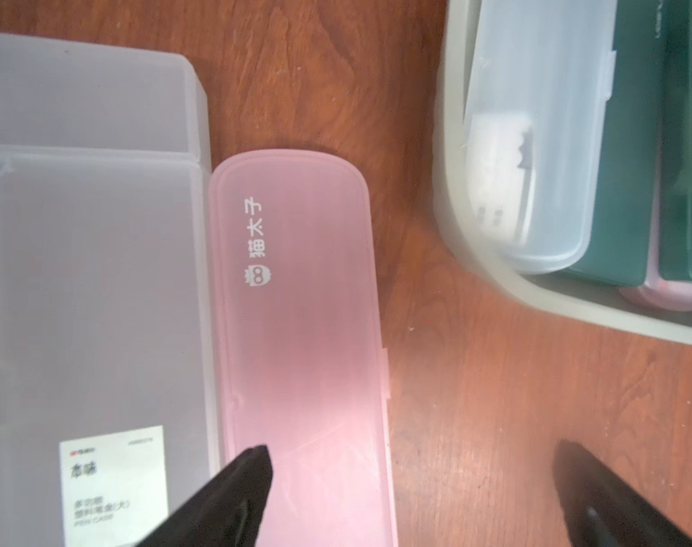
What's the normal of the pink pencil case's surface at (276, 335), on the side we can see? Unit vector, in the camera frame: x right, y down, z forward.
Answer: (0.14, -0.07, -0.99)
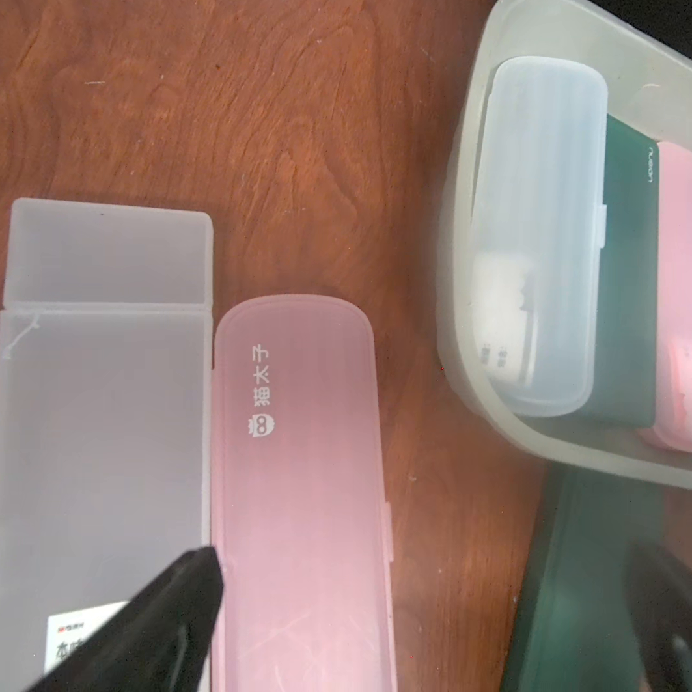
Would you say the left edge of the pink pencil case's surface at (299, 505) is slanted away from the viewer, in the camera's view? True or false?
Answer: False
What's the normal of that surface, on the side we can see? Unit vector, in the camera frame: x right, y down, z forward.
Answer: (0.29, -0.14, -0.95)
